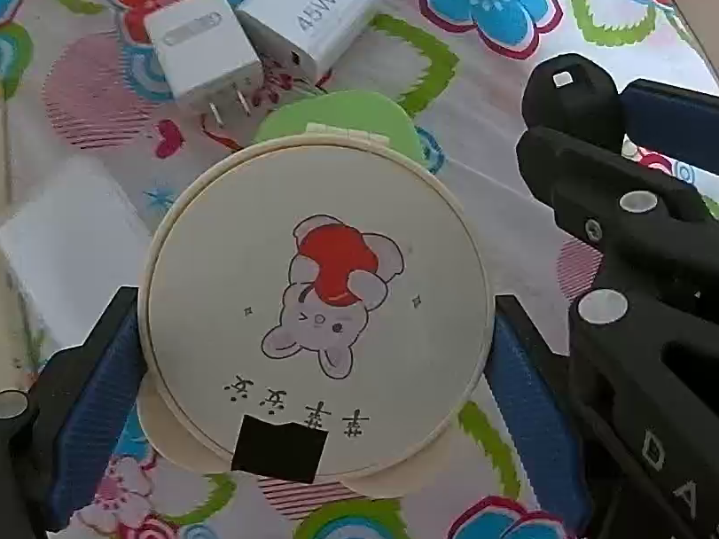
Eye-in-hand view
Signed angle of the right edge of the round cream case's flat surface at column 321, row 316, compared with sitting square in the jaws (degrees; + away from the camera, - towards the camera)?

1

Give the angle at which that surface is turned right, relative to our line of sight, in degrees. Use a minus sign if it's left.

3

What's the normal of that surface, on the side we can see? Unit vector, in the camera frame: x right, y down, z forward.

(0.12, 0.07, -0.99)

